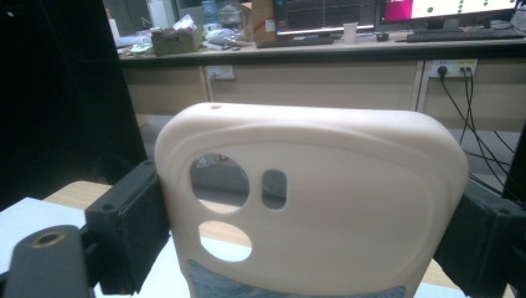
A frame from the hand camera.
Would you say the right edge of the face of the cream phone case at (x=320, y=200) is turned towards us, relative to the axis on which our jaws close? Yes.
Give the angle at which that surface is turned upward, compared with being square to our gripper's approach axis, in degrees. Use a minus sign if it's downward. -2
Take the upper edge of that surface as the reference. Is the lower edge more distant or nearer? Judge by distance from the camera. More distant.
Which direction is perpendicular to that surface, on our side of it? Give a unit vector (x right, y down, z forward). (-0.16, 0.34, -0.93)
